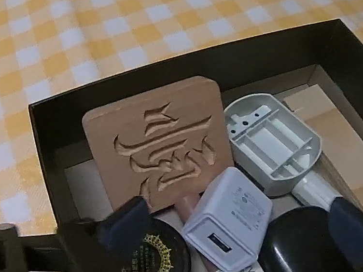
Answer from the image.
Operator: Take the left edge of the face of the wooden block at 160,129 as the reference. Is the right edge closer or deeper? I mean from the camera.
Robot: Deeper
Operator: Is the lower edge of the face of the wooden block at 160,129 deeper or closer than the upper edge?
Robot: Deeper
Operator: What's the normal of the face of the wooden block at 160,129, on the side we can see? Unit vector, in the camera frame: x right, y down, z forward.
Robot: [0.35, 0.26, -0.90]
